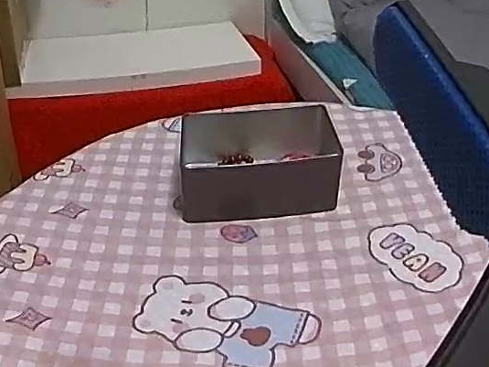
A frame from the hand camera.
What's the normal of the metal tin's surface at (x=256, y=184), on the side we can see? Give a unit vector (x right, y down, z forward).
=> x=0.10, y=0.60, z=-0.80
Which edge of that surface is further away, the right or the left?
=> Right.
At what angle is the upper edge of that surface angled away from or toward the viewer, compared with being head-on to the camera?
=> Toward by 37 degrees.
